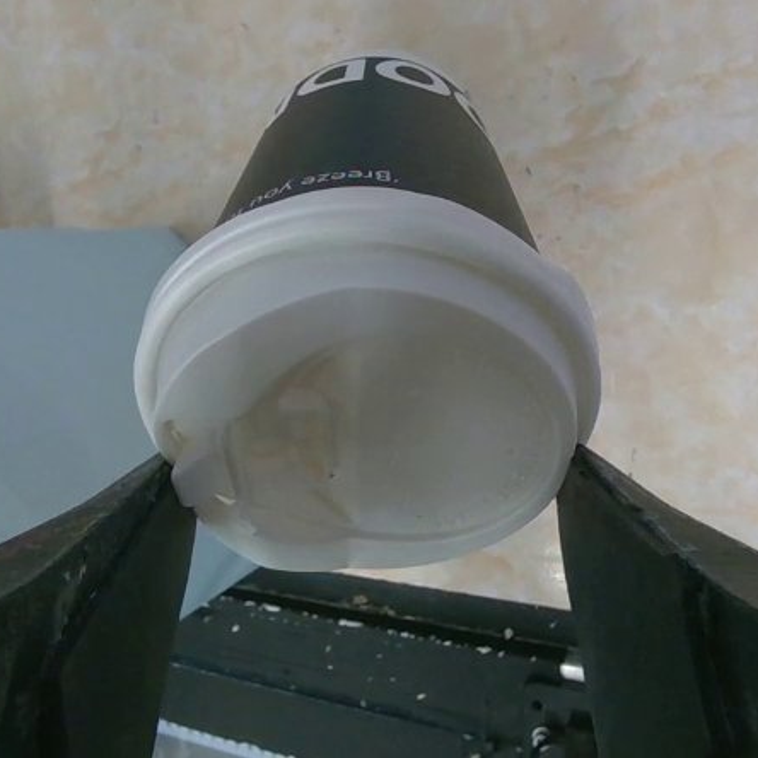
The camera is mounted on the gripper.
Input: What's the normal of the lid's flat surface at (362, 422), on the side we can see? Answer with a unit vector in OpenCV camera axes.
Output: [0.00, 0.58, -0.81]
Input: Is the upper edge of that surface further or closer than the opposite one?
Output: Closer
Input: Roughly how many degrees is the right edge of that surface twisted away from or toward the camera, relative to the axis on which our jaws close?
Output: Away from the camera by 1°
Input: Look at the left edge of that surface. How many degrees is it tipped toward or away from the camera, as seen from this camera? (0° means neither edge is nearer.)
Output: Away from the camera by 1°
